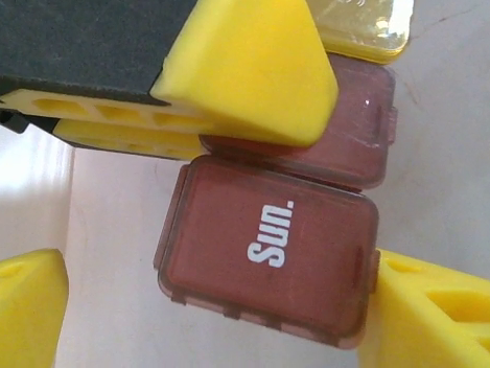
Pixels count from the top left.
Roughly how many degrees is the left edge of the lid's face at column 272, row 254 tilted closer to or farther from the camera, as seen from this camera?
6° closer
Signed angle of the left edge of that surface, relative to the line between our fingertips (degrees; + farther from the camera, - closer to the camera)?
3
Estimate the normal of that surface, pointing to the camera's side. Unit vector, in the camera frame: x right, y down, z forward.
(0.05, -0.14, -0.99)
